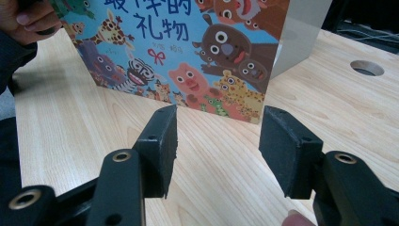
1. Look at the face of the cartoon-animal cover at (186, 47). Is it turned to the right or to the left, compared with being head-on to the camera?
Left.
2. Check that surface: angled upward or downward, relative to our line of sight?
Down.
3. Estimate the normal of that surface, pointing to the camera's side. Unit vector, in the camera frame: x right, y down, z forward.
[-0.35, 0.72, -0.60]
